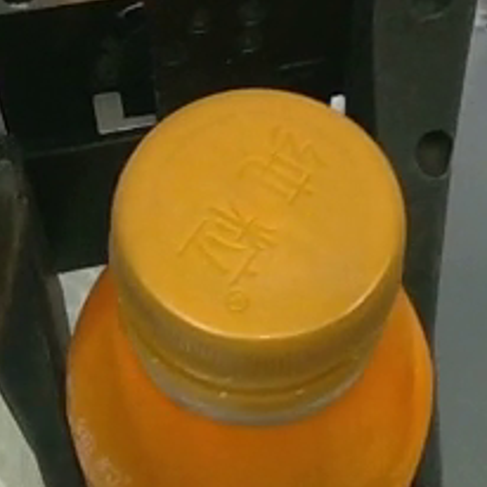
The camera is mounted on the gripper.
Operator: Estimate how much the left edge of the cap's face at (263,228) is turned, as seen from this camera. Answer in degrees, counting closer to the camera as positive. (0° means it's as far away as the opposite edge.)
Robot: 2
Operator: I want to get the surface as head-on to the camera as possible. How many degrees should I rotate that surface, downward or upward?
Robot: Turn it 26 degrees down
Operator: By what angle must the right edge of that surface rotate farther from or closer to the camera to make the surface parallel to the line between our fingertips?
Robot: Turn it 4 degrees closer to the camera
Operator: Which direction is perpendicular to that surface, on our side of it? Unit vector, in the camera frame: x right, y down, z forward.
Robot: (0.01, -0.42, -0.91)
